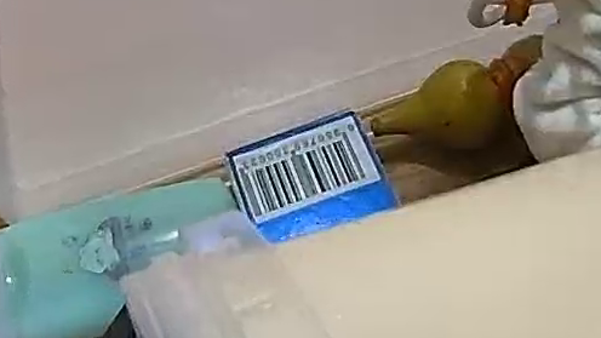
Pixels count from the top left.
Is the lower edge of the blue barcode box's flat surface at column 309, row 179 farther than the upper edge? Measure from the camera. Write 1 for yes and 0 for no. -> 0
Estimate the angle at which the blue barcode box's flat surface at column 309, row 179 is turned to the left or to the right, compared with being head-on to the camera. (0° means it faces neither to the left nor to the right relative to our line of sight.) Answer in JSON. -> {"direction": "left", "degrees": 6}
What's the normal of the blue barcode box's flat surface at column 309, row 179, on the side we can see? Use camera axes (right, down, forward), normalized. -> [-0.10, -0.50, -0.86]
